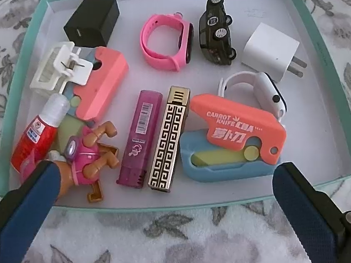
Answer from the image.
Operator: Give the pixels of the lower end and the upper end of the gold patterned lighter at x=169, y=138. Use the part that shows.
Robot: x=156, y=190 and x=182, y=87
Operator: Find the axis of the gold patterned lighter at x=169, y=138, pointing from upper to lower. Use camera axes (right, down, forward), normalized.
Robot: (-0.23, 0.93, -0.29)
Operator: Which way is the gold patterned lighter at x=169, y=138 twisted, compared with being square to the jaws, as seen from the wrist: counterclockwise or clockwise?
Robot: clockwise
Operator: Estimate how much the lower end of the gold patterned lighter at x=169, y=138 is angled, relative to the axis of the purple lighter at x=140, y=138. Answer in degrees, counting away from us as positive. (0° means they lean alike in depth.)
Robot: 1
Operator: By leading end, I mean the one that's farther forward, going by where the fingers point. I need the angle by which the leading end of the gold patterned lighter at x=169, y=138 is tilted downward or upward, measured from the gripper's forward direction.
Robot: upward by 49 degrees
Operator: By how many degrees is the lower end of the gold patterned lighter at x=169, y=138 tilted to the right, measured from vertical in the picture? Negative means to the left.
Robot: -14
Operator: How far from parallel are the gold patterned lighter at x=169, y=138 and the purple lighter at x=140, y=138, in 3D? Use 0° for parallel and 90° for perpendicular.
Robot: 3 degrees
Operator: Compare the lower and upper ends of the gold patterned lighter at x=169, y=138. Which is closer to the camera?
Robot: the lower end
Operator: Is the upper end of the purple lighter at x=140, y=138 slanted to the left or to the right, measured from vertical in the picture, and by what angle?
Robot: to the right by 14 degrees
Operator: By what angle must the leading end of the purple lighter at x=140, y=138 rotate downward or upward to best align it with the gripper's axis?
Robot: turn it downward by 48 degrees
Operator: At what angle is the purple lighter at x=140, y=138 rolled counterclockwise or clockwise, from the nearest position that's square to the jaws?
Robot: clockwise by 15 degrees
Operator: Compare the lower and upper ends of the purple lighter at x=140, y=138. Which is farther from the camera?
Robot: the upper end
